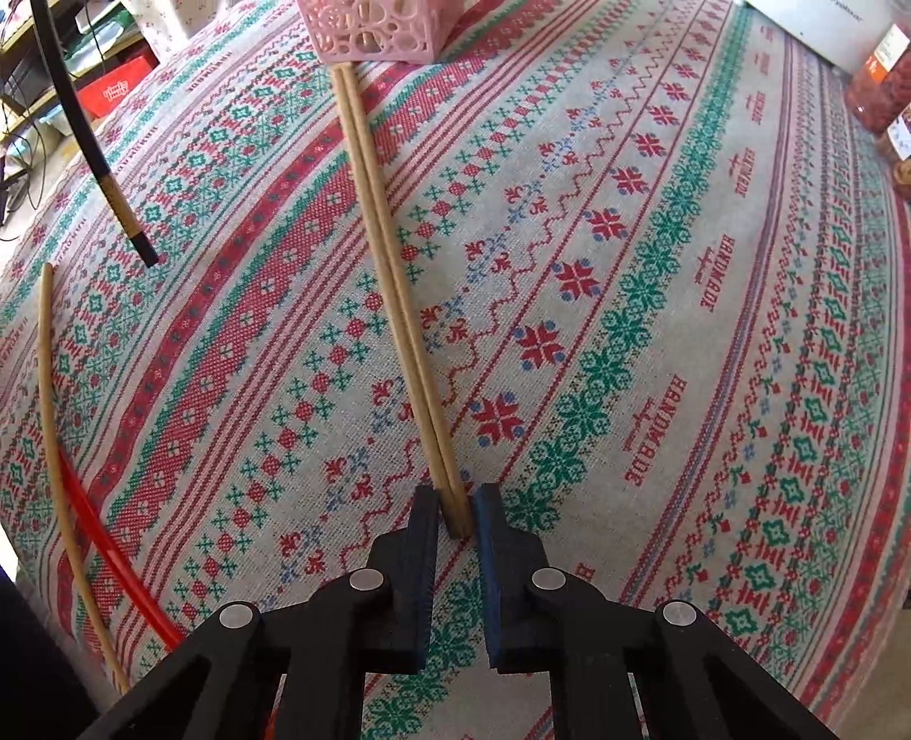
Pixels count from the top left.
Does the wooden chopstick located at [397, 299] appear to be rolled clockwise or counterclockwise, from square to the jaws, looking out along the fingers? counterclockwise
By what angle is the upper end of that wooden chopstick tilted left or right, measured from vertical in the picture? 15° left
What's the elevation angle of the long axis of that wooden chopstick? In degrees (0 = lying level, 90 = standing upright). 0°
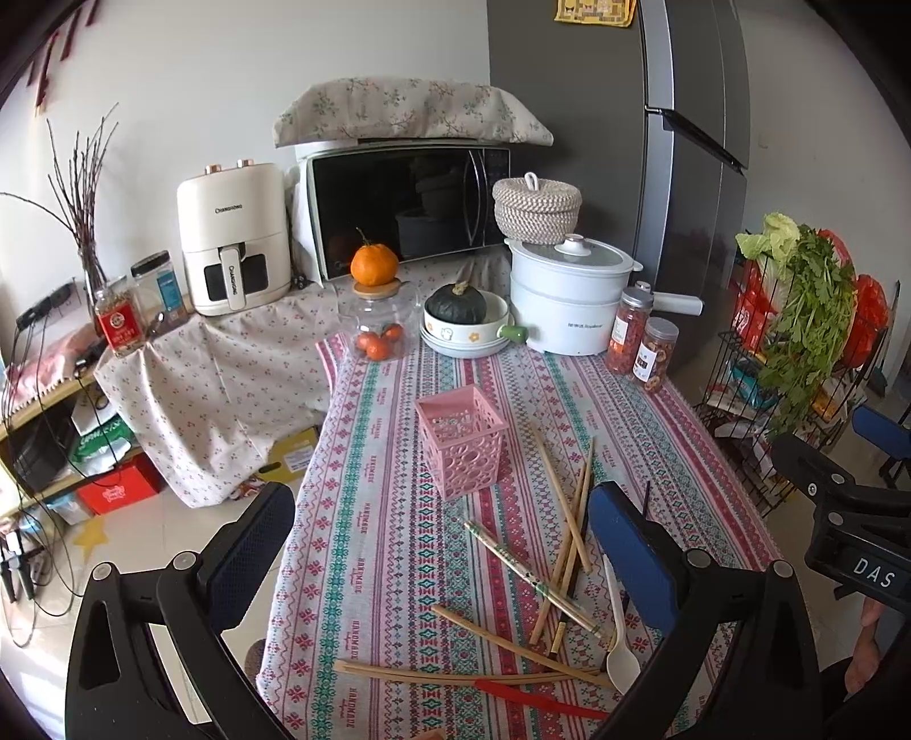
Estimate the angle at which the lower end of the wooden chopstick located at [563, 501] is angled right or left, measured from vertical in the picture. 22° right
